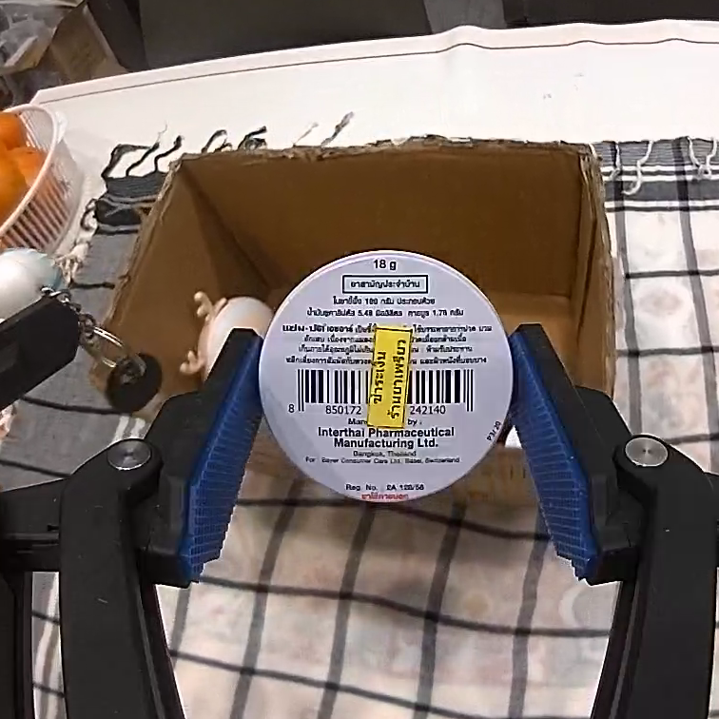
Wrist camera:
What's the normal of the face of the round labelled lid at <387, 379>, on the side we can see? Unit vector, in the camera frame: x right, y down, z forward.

x=-0.06, y=0.09, z=-0.99

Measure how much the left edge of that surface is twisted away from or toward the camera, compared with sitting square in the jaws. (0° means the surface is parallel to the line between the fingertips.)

1 deg away

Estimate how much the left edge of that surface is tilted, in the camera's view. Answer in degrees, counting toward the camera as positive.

-1

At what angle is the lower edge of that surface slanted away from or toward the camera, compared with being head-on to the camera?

7 deg away

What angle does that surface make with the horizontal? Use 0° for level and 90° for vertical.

33 deg

